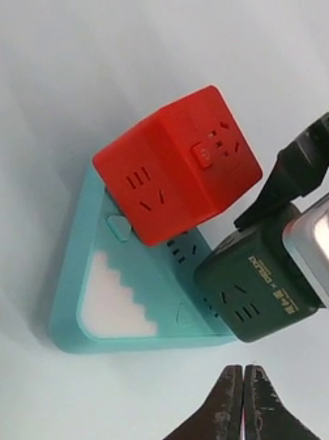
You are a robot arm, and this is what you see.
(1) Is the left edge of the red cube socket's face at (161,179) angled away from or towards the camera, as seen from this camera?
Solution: Away from the camera
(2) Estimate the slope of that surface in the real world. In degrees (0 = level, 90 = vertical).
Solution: 77 degrees
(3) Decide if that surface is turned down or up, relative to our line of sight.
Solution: Down
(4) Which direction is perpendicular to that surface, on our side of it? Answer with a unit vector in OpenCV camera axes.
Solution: (-0.53, 0.42, -0.74)
